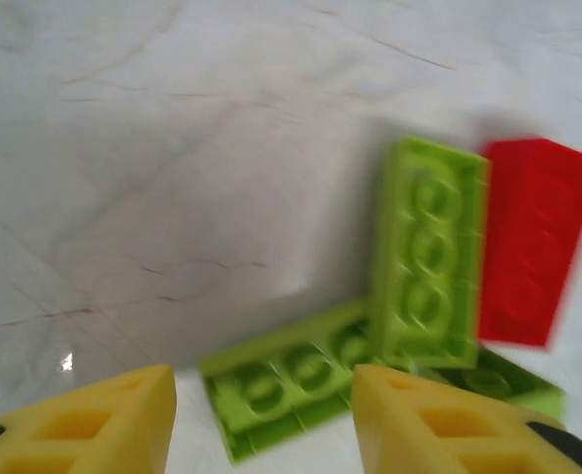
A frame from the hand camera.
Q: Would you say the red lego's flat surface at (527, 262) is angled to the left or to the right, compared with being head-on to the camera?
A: Right
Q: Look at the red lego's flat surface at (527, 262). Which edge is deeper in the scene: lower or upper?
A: Lower
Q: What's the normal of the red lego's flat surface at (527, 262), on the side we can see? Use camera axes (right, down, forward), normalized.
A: (0.31, 0.13, -0.94)
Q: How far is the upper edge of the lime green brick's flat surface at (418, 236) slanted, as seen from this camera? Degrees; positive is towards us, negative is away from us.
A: 5
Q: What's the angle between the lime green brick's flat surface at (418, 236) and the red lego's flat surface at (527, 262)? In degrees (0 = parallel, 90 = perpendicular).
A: 6 degrees
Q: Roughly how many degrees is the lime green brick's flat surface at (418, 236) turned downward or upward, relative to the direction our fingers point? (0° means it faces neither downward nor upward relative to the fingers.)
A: 22 degrees up
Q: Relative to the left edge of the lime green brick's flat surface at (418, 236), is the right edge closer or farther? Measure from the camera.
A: Farther
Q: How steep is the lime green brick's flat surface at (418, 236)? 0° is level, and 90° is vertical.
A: 6 degrees
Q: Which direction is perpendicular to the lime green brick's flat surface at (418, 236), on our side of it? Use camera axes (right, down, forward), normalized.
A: (0.38, 0.07, -0.92)
